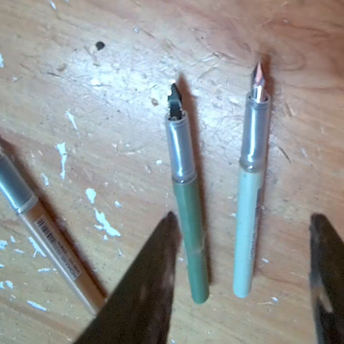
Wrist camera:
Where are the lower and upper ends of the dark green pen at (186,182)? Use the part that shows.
(202,302) and (172,83)
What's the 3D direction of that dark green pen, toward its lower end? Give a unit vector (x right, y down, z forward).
x=0.16, y=0.76, z=0.63
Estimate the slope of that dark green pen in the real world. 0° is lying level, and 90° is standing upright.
0°
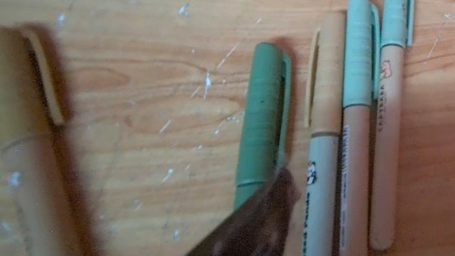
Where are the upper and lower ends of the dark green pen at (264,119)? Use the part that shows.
(274,43) and (254,206)
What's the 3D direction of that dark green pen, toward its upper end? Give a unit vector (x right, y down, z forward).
x=0.08, y=-0.96, z=0.25
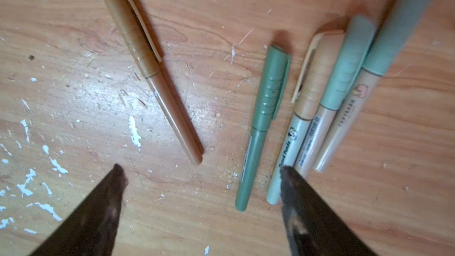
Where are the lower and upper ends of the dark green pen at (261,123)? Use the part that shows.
(238,209) and (282,47)
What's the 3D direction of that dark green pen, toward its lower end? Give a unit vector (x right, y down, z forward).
x=-0.20, y=0.78, z=0.59
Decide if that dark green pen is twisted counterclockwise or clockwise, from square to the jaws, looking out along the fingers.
Clockwise
